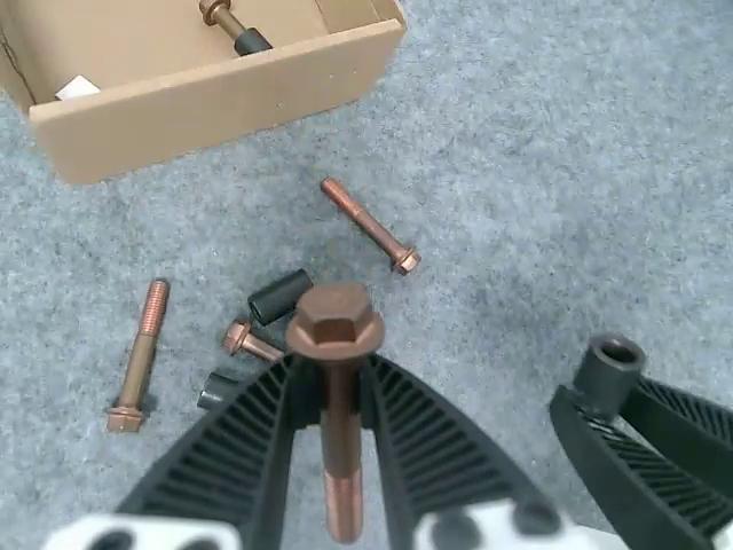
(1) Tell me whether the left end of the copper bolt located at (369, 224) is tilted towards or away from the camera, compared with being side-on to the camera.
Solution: Away
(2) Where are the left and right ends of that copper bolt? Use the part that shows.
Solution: (323, 180) and (414, 268)
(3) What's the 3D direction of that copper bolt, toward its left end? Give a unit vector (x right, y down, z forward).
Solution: (-0.71, -0.70, 0.08)
